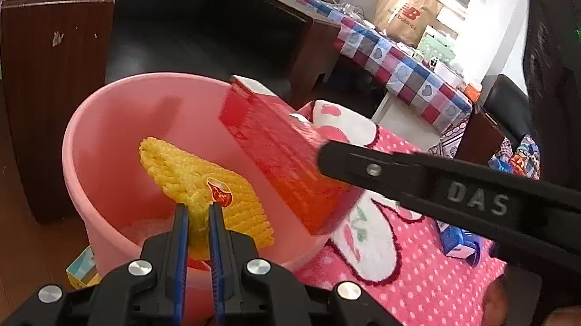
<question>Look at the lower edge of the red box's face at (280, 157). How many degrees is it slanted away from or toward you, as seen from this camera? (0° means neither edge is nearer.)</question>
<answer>6° toward</answer>
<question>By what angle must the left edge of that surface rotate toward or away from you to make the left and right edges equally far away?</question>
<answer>Turn it 43° toward me</answer>
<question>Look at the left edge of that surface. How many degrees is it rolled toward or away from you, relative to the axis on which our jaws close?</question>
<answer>59° away</answer>
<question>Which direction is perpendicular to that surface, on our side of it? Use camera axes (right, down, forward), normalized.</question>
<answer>x=-0.65, y=-0.06, z=-0.76</answer>
